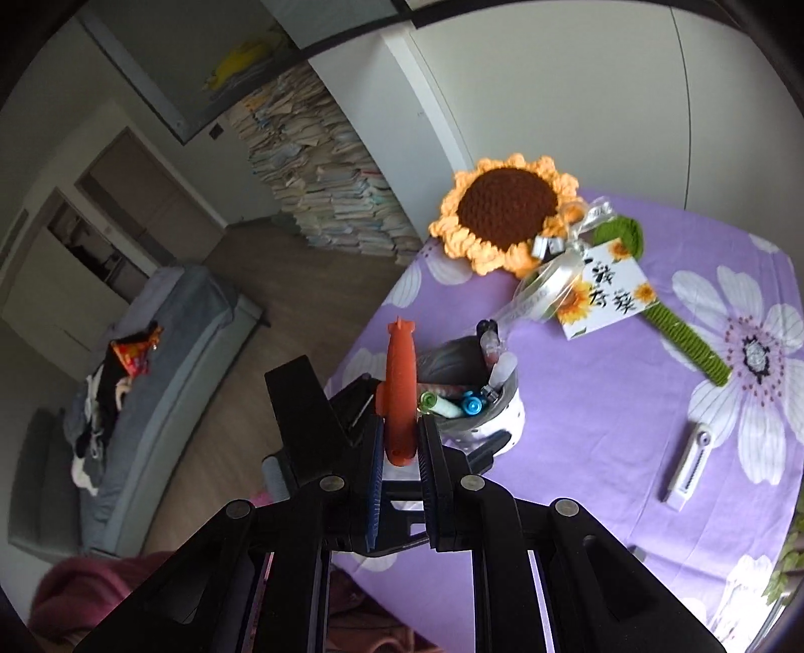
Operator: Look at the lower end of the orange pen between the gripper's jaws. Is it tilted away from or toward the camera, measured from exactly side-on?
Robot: toward
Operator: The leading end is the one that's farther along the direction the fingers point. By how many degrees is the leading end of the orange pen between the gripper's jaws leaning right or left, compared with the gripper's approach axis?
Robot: right by 1°
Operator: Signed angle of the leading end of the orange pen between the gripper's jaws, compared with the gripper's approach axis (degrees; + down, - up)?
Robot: -36
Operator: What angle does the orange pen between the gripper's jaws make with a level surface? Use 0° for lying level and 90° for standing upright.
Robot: 5°
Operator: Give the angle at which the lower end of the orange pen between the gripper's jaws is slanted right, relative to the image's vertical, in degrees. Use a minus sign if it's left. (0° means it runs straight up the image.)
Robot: -1
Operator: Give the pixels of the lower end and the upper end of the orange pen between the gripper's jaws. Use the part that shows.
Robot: (398, 465) and (401, 317)
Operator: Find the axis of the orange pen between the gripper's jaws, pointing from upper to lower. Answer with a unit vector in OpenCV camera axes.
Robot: x=-0.02, y=0.74, z=-0.68
